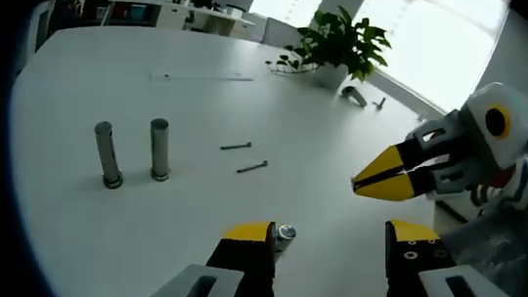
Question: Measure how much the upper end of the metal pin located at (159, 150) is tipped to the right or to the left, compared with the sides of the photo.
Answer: 1 deg left

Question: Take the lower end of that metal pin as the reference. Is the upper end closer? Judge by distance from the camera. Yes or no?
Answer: yes

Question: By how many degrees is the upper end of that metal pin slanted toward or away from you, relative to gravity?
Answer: 2 deg away

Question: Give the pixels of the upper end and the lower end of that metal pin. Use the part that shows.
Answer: (160, 118) and (161, 181)

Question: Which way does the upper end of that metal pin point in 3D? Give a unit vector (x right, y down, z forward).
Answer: [0.28, -0.80, -0.54]

